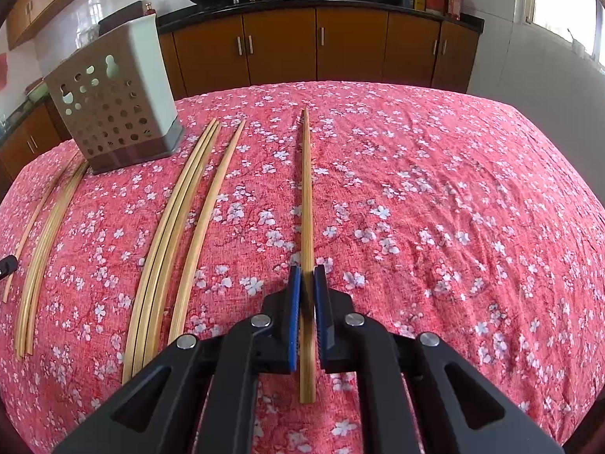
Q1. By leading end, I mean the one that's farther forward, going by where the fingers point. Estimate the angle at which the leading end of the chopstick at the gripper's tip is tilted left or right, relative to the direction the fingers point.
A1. 0°

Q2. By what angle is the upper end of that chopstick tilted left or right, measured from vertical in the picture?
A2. 0°

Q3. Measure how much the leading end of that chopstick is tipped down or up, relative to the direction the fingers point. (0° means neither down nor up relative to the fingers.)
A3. 35° up

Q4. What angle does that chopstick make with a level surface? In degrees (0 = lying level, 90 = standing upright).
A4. 0°

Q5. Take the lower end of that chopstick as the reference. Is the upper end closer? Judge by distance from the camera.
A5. No

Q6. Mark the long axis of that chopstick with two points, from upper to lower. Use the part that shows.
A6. <306, 107> and <308, 403>

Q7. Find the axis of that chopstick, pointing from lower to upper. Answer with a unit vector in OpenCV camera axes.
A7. [0.01, -0.80, 0.60]

